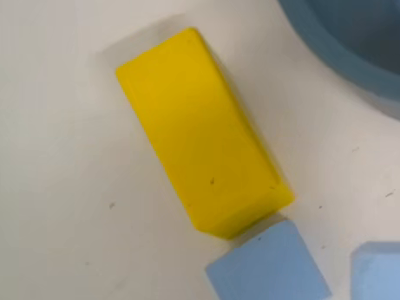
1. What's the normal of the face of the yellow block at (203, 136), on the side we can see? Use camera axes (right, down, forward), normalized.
[-0.35, -0.23, -0.91]
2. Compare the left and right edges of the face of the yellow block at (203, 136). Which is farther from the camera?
left
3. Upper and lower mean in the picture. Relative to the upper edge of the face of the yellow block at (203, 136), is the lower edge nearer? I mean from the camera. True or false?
true
